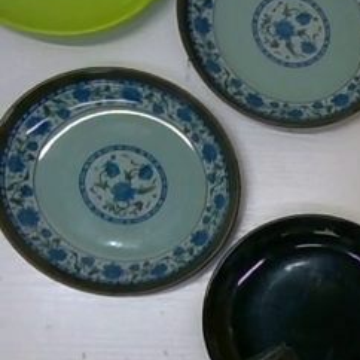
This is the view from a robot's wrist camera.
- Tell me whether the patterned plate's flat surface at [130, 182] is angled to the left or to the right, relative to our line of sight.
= To the left.
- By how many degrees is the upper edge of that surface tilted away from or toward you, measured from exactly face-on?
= Away from me by 8°.
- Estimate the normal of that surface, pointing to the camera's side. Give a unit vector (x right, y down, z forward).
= (-0.21, -0.13, -0.97)
